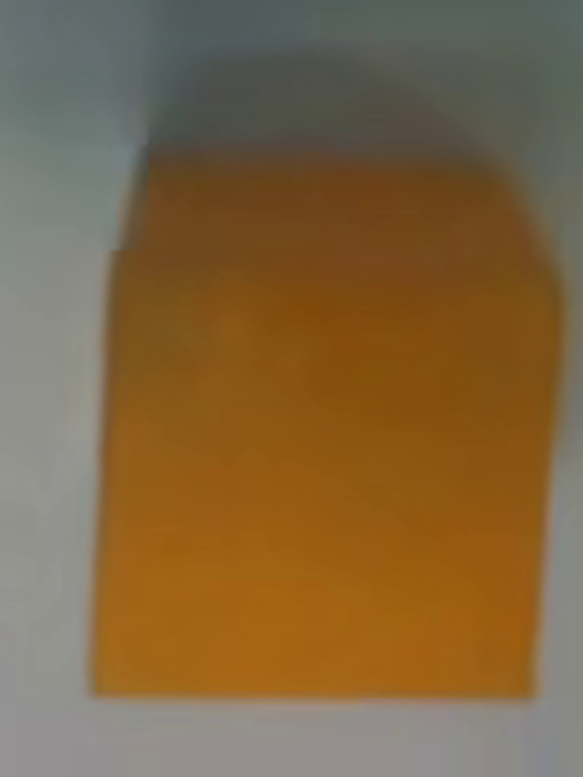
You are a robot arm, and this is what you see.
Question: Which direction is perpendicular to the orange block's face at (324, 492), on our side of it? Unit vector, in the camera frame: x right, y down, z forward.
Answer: [0.09, 0.35, -0.93]

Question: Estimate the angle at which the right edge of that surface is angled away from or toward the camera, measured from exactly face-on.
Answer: 6 degrees away from the camera

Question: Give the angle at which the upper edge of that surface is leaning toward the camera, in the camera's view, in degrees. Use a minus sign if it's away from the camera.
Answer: 23

